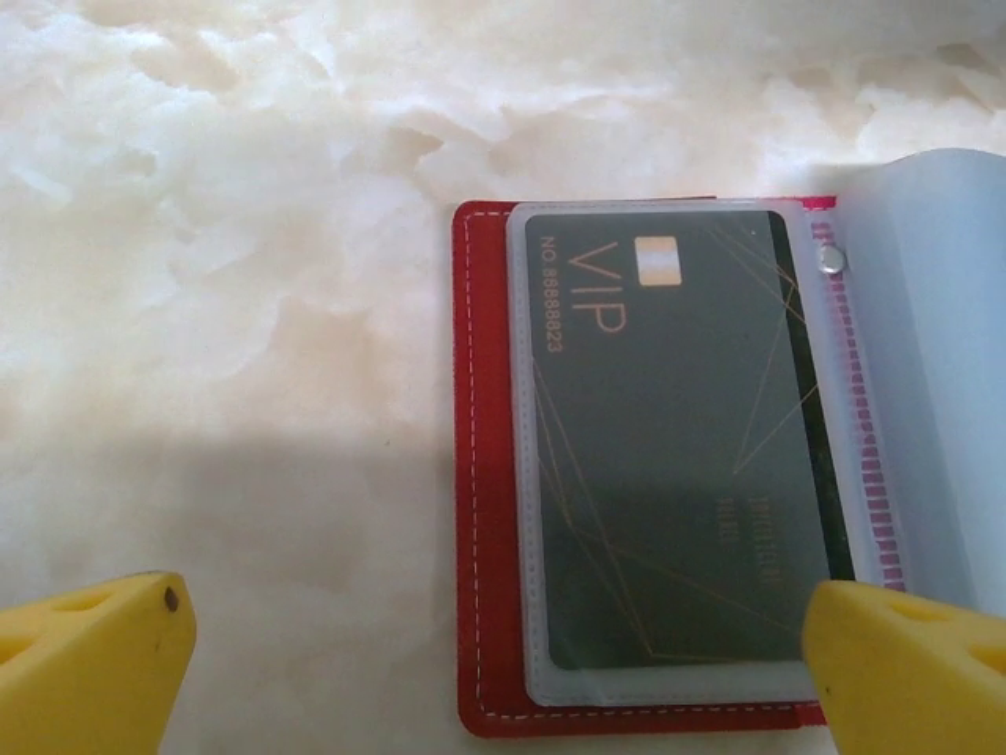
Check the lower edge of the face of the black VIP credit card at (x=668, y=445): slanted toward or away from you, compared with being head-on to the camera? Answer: toward me
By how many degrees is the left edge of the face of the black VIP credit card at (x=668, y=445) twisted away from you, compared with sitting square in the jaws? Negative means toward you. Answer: 2
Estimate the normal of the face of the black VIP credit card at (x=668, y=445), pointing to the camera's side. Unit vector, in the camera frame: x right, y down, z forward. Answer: x=-0.02, y=-0.30, z=-0.95
